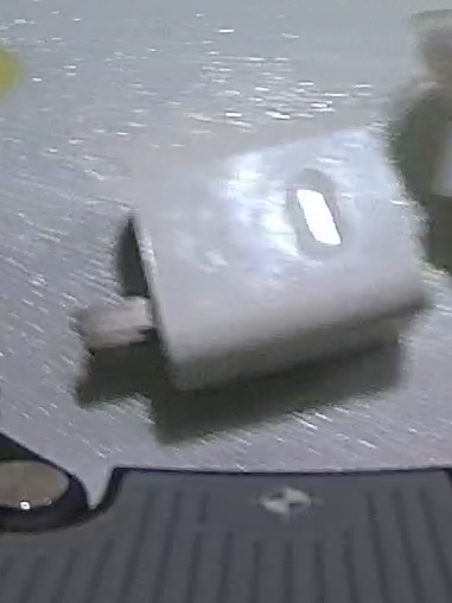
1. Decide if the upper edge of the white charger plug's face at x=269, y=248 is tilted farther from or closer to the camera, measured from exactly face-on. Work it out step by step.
Normal (right, down, forward): x=0.01, y=-0.28, z=-0.96
Result: farther
